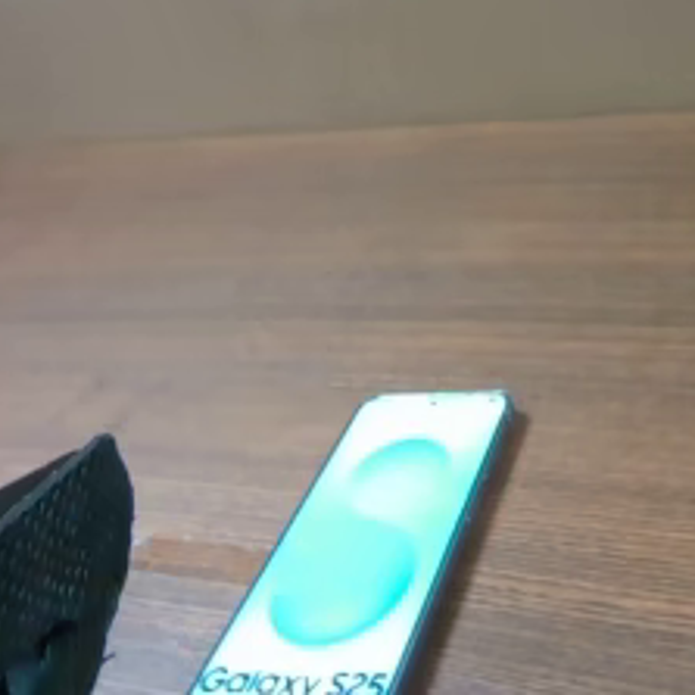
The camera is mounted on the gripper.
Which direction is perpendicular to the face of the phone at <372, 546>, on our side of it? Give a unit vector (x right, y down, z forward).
[-0.31, -0.80, -0.51]
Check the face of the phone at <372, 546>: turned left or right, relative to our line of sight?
left
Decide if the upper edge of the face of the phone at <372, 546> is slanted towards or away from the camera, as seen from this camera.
away
